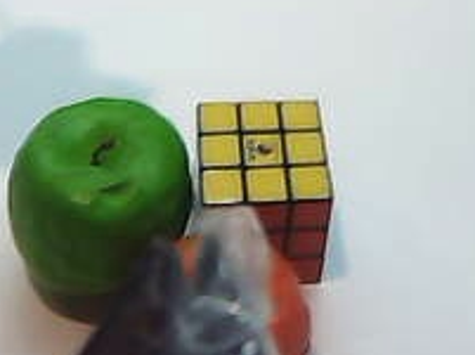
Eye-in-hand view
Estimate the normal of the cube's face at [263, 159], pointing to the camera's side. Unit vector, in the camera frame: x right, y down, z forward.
[0.06, -0.62, -0.78]
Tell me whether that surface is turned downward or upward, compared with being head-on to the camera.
up
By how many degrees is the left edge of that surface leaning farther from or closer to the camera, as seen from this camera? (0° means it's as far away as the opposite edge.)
5 degrees closer
